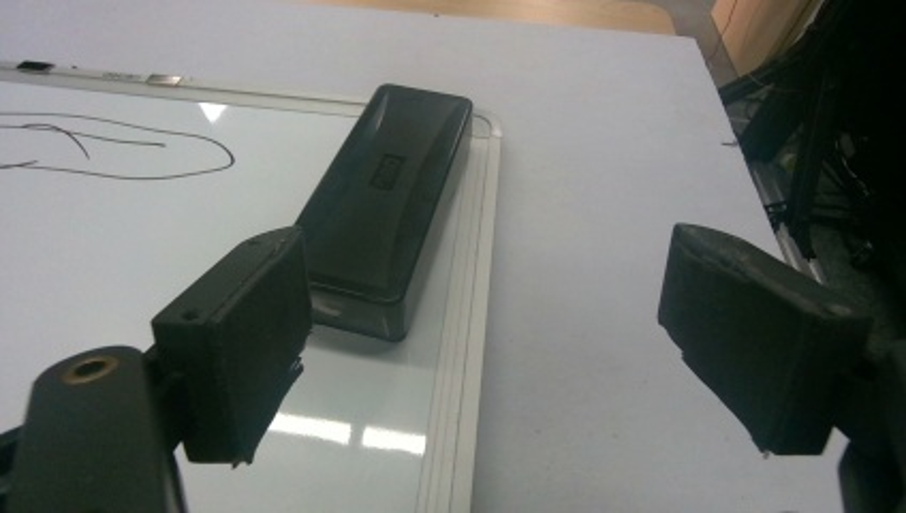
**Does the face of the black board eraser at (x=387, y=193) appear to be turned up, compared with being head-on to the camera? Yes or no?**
yes

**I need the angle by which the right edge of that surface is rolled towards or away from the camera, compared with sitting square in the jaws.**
3 degrees away

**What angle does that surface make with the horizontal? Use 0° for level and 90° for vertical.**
1 degree

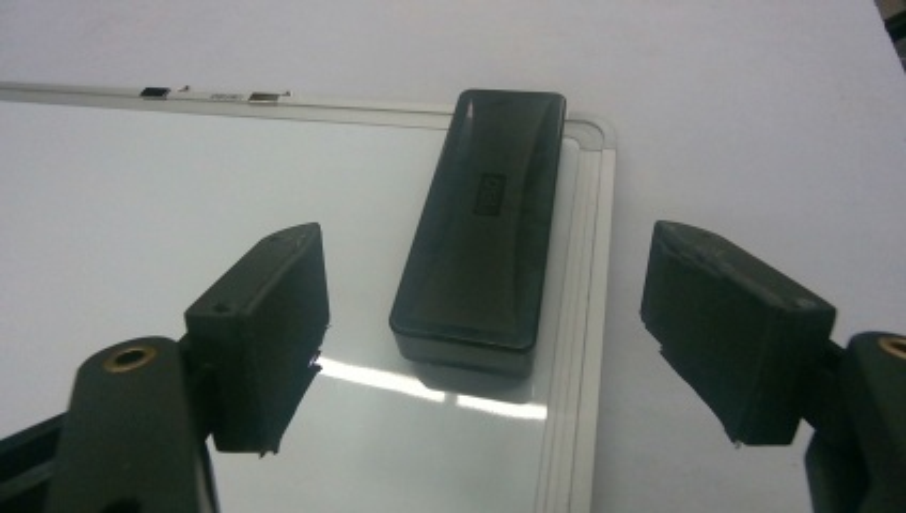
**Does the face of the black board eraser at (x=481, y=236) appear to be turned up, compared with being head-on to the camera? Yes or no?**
yes

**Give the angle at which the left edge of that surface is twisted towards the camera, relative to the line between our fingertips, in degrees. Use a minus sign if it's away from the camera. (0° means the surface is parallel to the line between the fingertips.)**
-7

